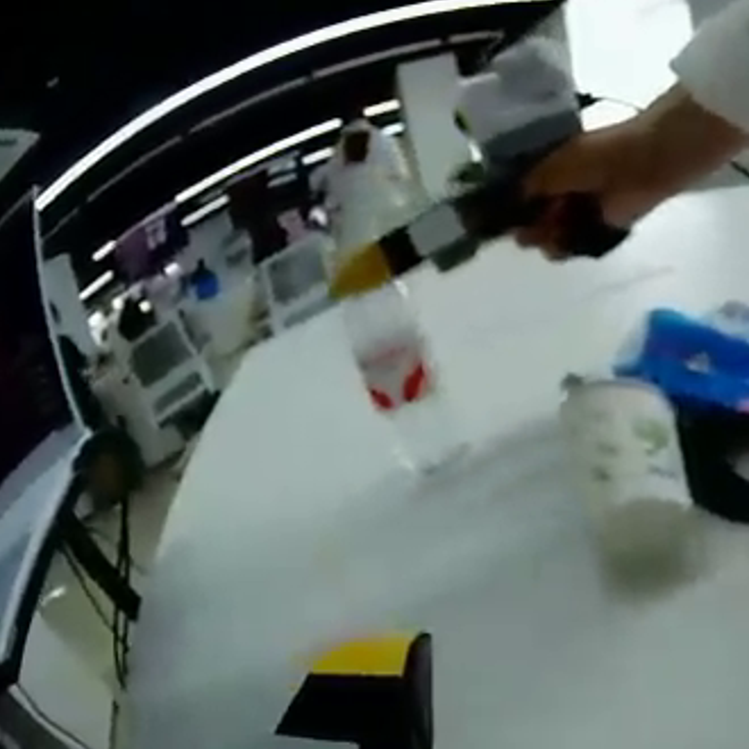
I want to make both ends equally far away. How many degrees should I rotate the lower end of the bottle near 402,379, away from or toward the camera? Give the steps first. Ends: lower 439,467; upper 369,290
Axis, upper to lower (right, down, forward): [0.38, 0.88, 0.27]
Result: turn it toward the camera by 18°
